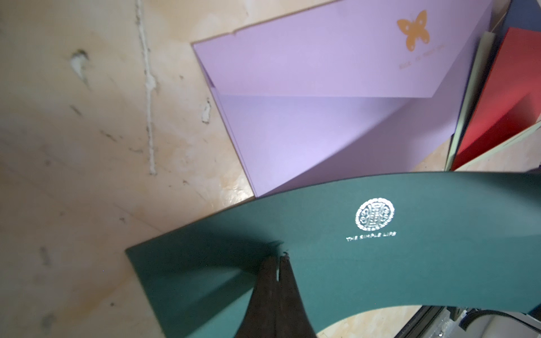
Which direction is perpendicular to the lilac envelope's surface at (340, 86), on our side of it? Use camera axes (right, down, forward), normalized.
x=0.44, y=0.27, z=-0.86

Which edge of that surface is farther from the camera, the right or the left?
Right

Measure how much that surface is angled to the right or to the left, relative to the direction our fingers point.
Right by 27°

